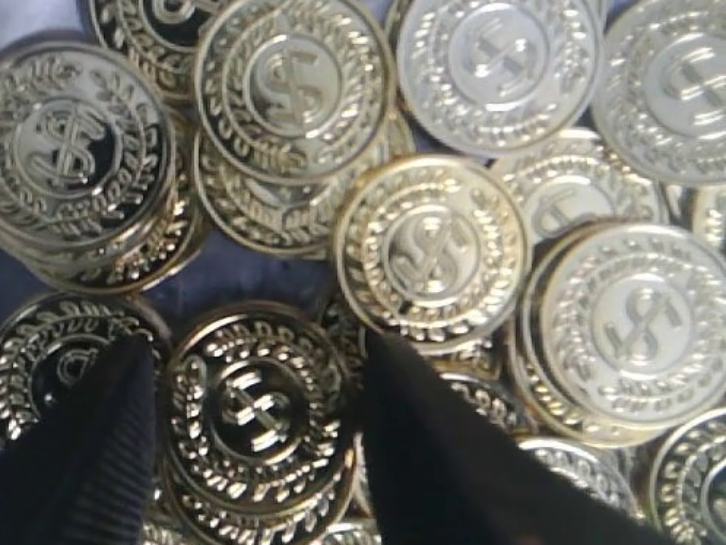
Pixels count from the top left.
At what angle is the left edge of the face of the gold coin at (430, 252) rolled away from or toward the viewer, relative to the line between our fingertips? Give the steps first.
Normal (right, down, forward): (0.18, 0.15, -0.97)
Line between the fingertips: (0.99, 0.01, 0.17)
Result: 1° toward

